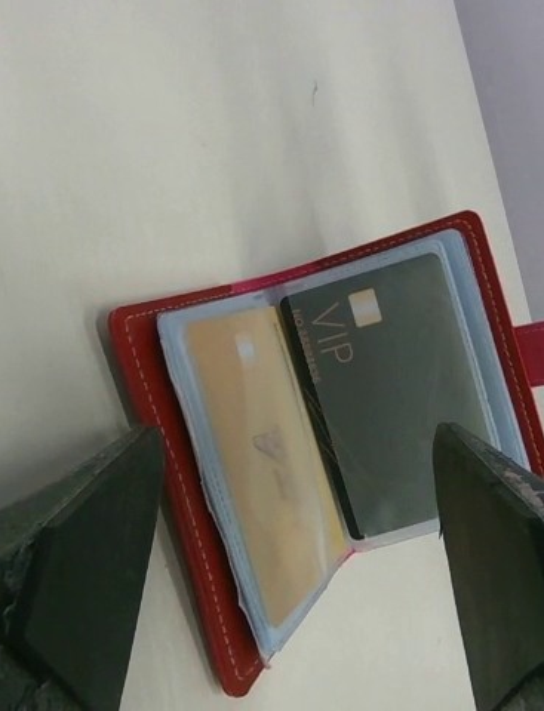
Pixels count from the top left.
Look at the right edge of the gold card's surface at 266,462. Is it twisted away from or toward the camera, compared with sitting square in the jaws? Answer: Away from the camera
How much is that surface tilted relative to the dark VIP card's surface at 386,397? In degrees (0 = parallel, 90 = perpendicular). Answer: 69°
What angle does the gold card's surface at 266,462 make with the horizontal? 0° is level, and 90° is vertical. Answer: 2°
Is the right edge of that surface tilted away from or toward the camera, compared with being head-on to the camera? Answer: Away from the camera
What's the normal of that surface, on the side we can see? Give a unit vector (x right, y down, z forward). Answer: [0.79, -0.21, -0.58]
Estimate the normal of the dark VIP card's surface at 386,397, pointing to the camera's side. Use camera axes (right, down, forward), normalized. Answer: [-0.24, 0.08, -0.97]
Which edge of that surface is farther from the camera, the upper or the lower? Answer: The lower edge
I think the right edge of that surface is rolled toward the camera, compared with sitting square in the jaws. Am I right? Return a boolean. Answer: True
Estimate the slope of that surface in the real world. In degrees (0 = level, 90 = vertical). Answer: 72°
